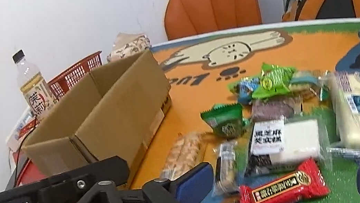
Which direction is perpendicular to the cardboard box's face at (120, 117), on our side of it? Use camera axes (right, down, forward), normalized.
[0.78, -0.20, -0.59]
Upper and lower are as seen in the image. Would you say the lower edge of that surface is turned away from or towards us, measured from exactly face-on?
towards
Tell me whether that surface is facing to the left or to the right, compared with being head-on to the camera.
right
